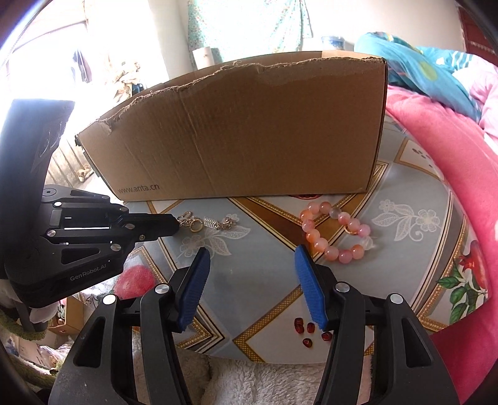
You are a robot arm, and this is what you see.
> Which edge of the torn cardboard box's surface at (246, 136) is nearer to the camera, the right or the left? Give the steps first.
Normal (right, down, forward): [-0.16, 0.74, -0.66]
Result: right
